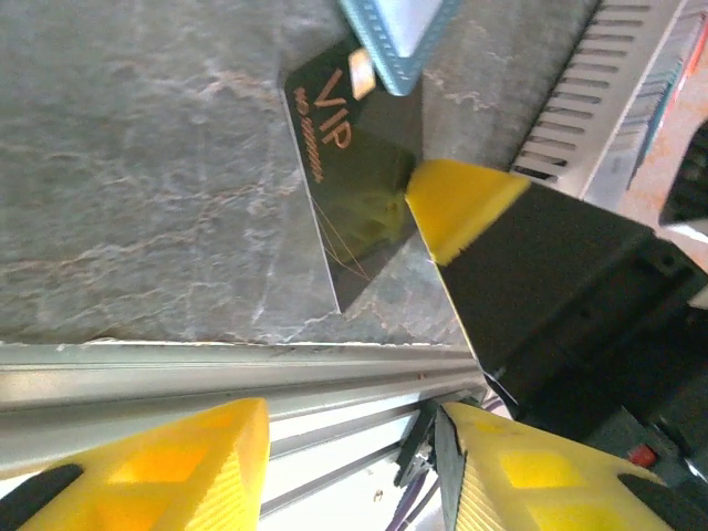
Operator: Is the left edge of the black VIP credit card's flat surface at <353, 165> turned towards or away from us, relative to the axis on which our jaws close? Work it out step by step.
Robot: Normal (right, down, forward): (0.78, 0.40, -0.48)
Line between the fingertips: (1.00, -0.02, -0.01)
Result: Towards.
